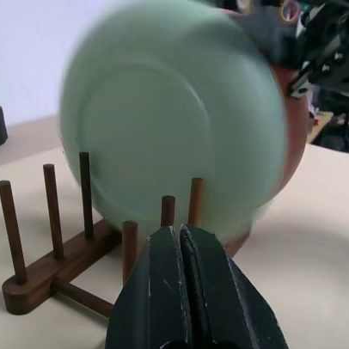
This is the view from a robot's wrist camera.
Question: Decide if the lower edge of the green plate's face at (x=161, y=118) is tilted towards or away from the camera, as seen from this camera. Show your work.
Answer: Normal (right, down, forward): [-0.45, 0.30, -0.84]
Result: away from the camera

